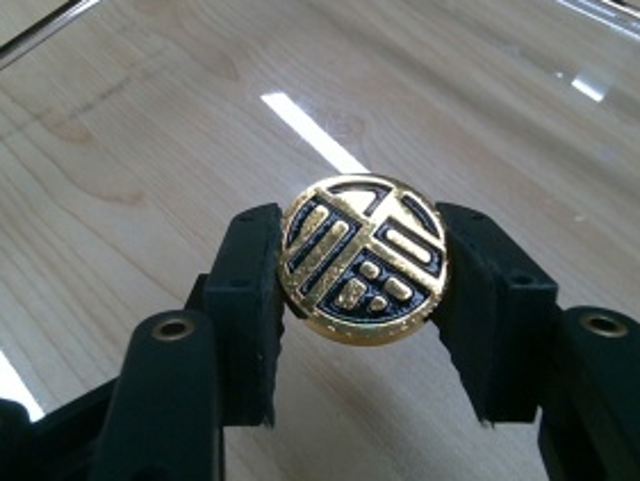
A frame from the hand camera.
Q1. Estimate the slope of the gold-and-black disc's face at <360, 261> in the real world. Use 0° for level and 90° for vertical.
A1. 6°

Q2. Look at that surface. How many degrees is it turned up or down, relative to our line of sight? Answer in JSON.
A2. {"direction": "up", "degrees": 22}

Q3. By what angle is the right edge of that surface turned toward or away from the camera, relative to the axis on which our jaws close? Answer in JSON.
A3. {"direction": "toward", "degrees": 4}

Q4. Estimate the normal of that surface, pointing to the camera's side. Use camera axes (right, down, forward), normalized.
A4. [-0.05, -0.42, -0.91]

